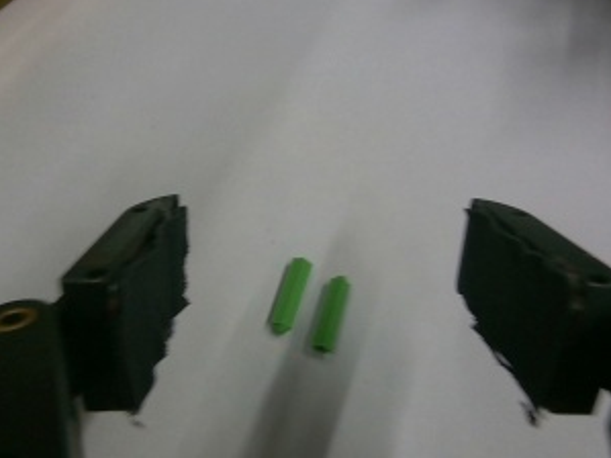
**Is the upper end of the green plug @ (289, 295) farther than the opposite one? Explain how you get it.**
Ends: upper (302, 258); lower (276, 334)
Axis, lower to upper (right, down, forward): x=0.28, y=-0.80, z=0.53
Result: Yes

